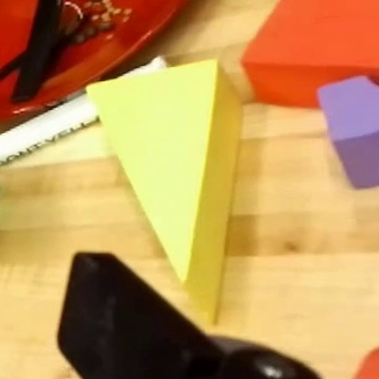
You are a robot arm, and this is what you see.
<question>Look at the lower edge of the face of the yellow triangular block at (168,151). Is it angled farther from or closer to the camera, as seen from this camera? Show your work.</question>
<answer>Normal (right, down, forward): [-0.35, -0.56, -0.75]
Result: closer</answer>
